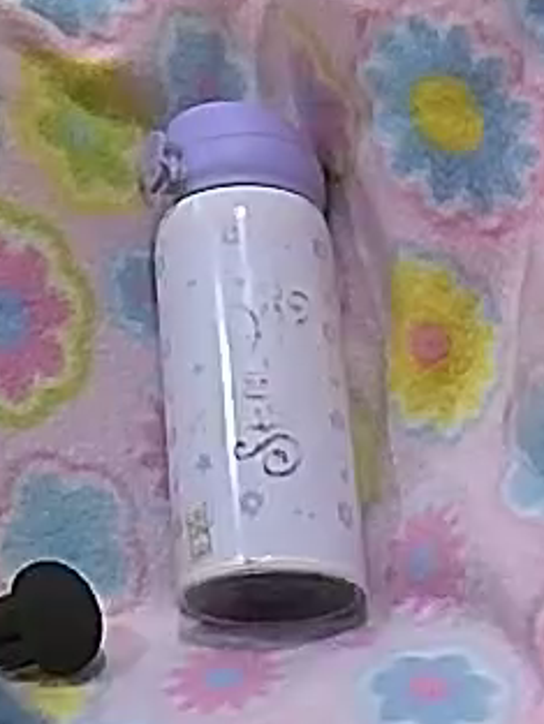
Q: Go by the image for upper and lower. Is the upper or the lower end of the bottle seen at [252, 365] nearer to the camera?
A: lower
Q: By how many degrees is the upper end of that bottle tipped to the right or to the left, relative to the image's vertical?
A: 7 degrees left
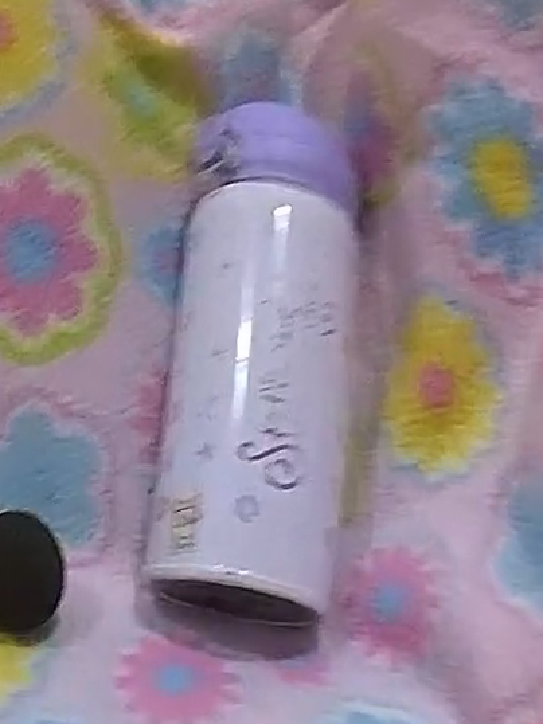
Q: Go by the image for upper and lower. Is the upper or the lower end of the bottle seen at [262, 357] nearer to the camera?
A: lower
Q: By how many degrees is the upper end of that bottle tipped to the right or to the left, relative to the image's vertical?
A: 6 degrees right
